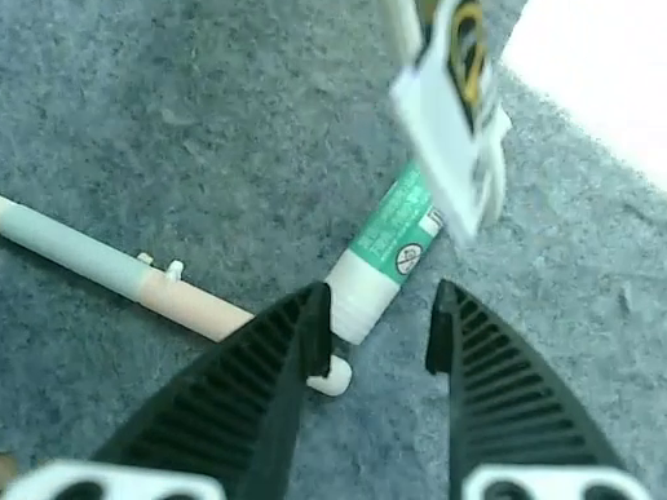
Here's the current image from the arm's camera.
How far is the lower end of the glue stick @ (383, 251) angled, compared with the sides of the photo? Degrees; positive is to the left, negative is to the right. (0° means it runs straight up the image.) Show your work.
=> Ends: lower (337, 336); upper (429, 170)
Result: 29
